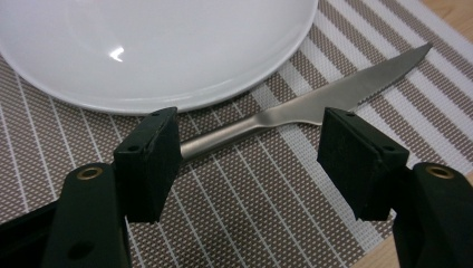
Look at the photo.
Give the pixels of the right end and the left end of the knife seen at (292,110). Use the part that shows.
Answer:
(436,59) and (180,150)
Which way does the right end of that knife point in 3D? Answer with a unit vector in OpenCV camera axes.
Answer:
(0.93, -0.33, 0.19)
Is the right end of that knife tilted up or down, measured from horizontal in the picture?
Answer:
Up.
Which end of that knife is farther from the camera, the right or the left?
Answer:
Right.
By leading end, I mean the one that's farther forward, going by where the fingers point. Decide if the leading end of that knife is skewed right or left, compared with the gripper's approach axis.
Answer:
Right.
